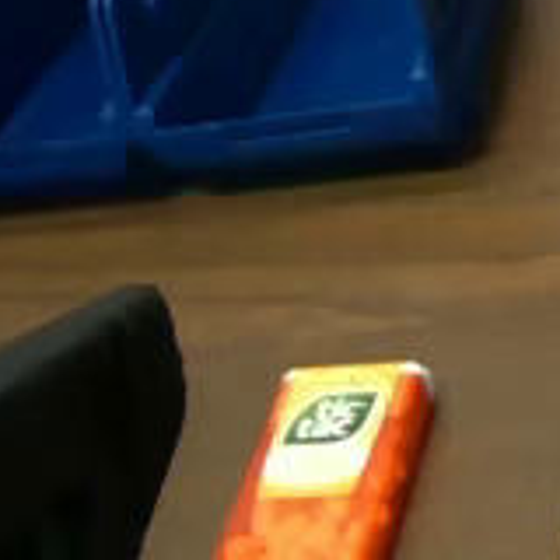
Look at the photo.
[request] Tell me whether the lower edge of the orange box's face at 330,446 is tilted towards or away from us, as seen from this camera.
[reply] Towards us
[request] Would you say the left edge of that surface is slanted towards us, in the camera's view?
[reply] Nope
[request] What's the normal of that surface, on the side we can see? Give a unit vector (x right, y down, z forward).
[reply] x=-0.31, y=-0.69, z=-0.66
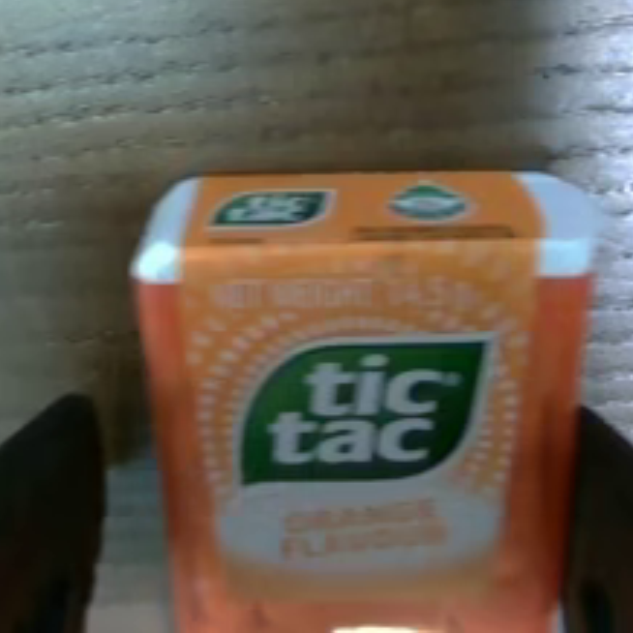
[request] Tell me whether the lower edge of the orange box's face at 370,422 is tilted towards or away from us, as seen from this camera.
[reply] Away from us
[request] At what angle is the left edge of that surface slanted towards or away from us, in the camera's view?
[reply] Towards us by 4 degrees
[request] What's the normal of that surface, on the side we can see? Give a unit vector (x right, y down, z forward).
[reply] x=0.01, y=0.48, z=-0.88
